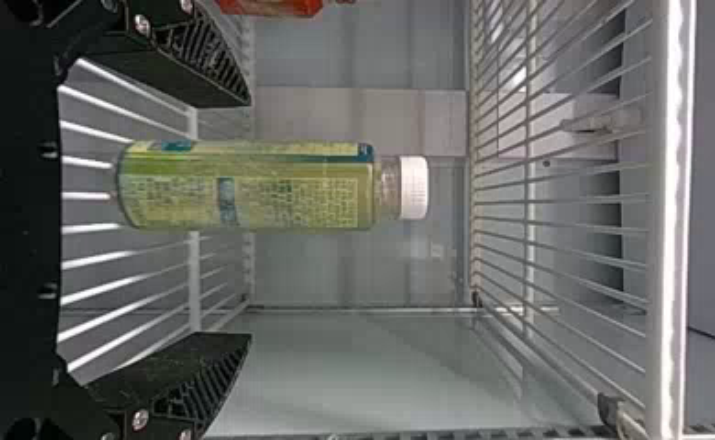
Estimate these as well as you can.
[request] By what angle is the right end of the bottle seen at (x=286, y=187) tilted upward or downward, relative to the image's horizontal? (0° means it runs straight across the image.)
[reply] Down by 2°
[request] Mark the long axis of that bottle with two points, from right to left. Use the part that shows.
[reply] (x=428, y=192) and (x=116, y=182)
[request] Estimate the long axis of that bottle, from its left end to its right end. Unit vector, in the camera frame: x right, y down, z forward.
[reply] [1.00, 0.03, 0.00]
